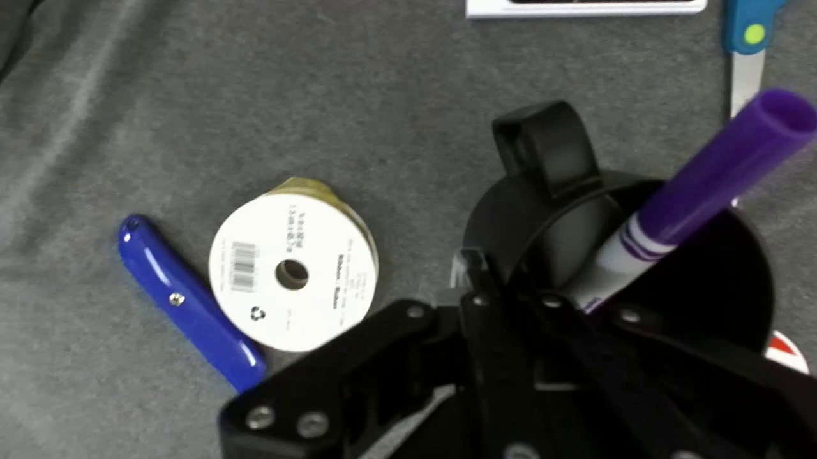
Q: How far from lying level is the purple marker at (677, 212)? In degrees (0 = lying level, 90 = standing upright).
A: 48 degrees
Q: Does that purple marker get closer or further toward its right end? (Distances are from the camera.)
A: Closer
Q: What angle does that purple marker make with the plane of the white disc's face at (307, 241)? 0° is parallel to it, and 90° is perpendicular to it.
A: 46 degrees
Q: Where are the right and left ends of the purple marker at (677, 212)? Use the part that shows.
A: (807, 101) and (573, 301)
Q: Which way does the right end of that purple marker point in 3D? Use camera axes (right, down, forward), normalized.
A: x=0.09, y=-0.48, z=-0.87
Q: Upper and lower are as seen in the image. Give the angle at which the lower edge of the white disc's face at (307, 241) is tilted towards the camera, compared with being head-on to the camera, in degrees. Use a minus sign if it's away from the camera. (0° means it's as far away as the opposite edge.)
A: -16
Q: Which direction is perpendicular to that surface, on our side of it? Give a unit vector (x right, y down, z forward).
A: x=-0.03, y=0.25, z=-0.97
